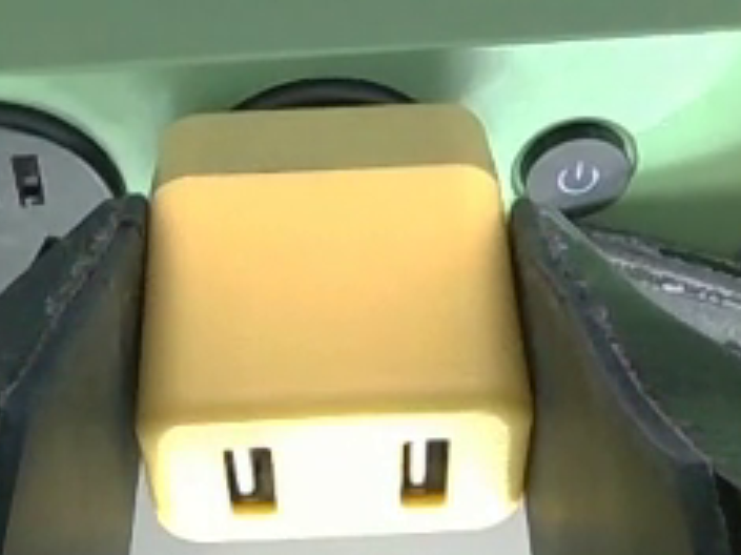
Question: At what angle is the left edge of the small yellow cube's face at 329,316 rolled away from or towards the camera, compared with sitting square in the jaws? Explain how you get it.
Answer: Normal (right, down, forward): [0.01, -0.53, -0.85]
Line between the fingertips: [1.00, 0.00, 0.01]
Result: 0°

